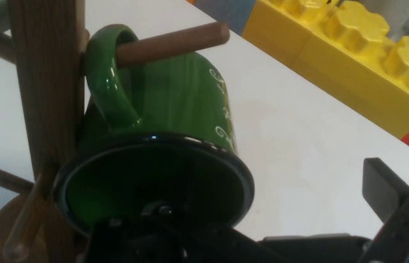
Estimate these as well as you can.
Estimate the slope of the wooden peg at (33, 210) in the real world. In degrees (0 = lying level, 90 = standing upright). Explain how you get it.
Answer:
Ends: upper (51, 162); lower (14, 262)
Axis, lower to upper (right, down, forward): (-0.18, -0.41, 0.89)
Up: (0.26, -0.57, -0.78)
Result: 30 degrees
